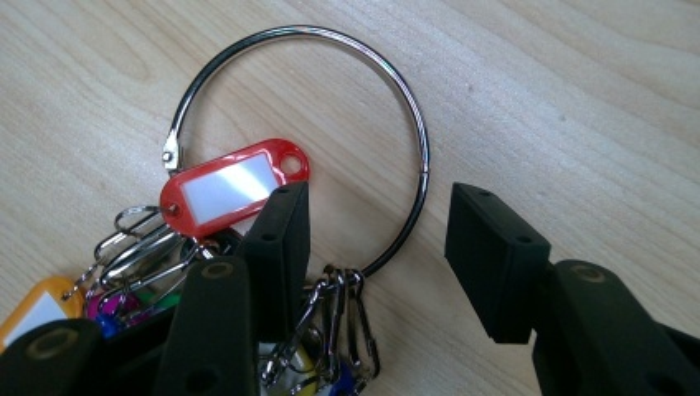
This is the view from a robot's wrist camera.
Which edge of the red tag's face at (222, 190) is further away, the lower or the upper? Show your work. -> Normal (right, down, forward): x=0.20, y=-0.12, z=-0.97
Result: Upper
